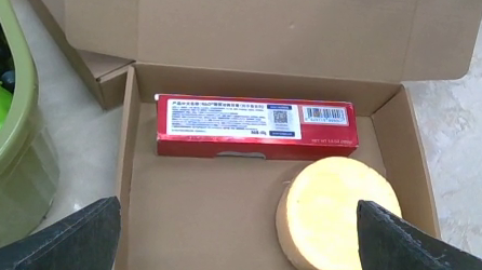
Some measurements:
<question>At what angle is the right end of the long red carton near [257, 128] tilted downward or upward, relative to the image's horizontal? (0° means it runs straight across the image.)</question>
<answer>downward by 1°</answer>
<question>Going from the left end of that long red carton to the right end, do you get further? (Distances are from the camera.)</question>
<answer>yes</answer>
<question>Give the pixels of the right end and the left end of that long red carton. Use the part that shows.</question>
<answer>[358, 131] and [155, 126]</answer>
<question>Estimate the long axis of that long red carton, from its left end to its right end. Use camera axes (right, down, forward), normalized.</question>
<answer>(0.99, 0.02, 0.14)</answer>
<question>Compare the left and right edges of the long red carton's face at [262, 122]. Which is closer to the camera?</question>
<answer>the left edge</answer>
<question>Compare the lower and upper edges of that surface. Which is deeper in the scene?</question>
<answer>the upper edge</answer>
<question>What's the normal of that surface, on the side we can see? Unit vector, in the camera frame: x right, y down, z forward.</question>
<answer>(0.16, -0.40, -0.90)</answer>
